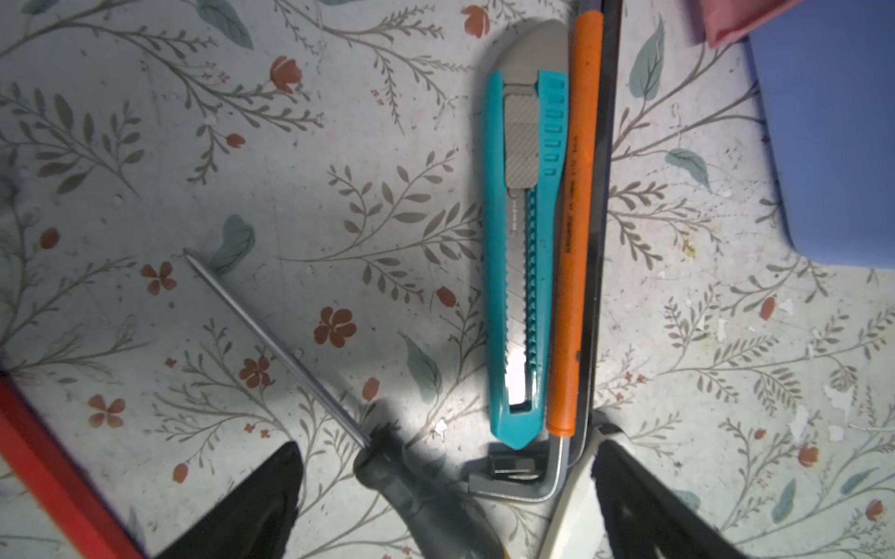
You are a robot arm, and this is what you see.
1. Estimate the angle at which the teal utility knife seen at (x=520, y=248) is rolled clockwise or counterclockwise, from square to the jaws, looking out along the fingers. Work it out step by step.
Ends: upper (x=529, y=23); lower (x=512, y=448)
Axis, lower to upper (right, down, forward): (0.01, -0.99, -0.16)
Fingers: (-0.01, -0.45, 0.89)
Result: CW by 1 deg
